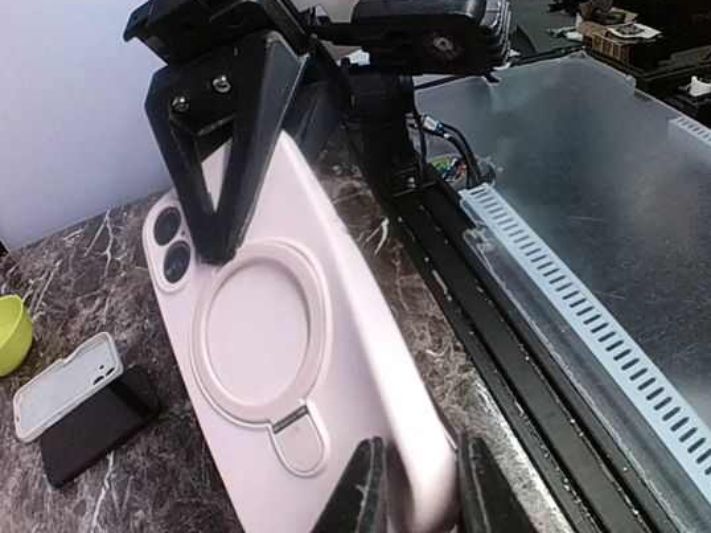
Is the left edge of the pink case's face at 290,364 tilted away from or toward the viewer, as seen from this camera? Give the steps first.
Normal (right, down, forward): (-0.50, -0.27, -0.82)
Result: Away.
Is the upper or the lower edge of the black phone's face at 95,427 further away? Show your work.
Normal (right, down, forward): (-0.21, -0.71, -0.67)
Result: Upper.
